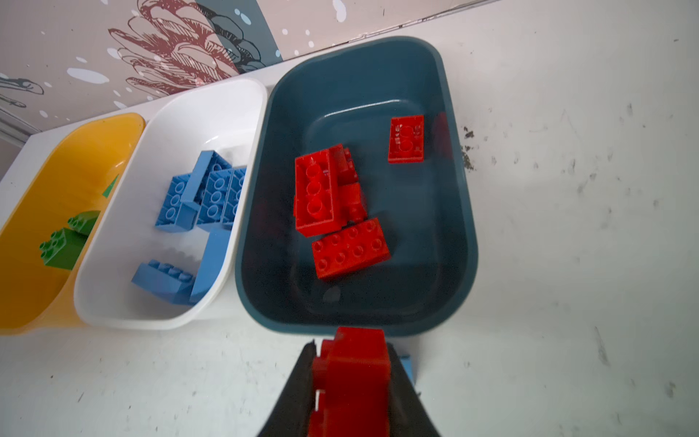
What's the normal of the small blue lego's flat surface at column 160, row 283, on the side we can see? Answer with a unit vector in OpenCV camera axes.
[-0.26, -0.37, -0.89]
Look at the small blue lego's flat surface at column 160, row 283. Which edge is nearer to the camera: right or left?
The right edge
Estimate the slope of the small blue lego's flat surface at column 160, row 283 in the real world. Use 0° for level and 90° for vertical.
2 deg
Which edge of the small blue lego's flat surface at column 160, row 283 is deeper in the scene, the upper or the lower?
The upper edge
